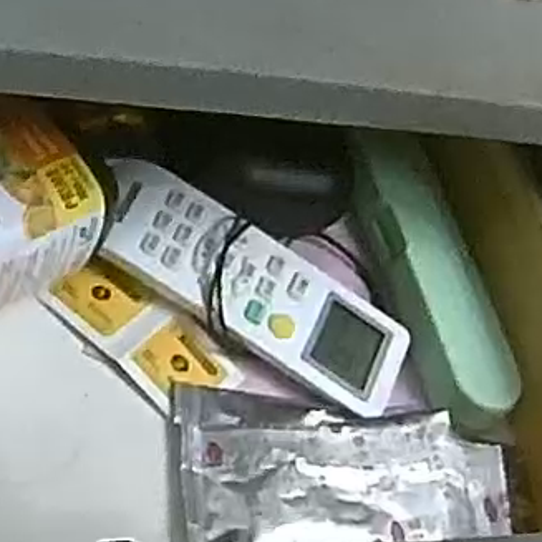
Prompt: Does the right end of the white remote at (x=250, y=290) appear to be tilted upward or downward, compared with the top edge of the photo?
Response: down

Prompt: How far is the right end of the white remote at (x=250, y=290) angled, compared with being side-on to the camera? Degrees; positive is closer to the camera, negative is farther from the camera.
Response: -8

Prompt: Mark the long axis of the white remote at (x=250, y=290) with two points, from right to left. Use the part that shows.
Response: (x=396, y=394) and (x=100, y=189)

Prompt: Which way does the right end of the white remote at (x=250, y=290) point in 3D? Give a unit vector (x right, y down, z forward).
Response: (0.83, 0.55, 0.14)

